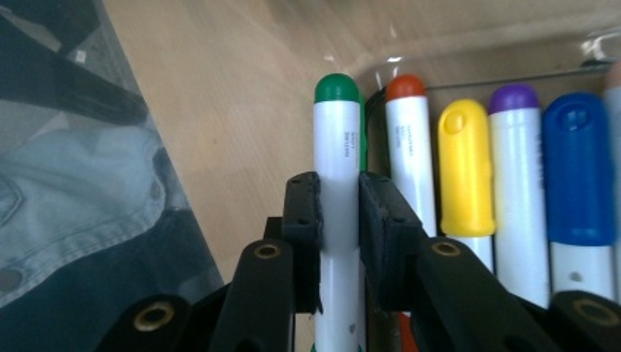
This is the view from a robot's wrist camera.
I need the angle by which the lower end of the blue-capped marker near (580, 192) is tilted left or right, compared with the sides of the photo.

Right by 4°

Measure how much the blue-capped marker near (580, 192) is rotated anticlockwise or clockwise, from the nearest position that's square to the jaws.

Anticlockwise by 3°

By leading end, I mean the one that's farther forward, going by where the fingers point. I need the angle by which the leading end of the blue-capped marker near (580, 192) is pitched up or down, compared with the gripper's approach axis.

Up by 71°

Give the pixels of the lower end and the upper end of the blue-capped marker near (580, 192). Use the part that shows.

(587, 296) and (573, 93)

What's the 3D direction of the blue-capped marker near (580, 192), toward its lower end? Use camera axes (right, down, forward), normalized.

[0.04, 1.00, -0.03]

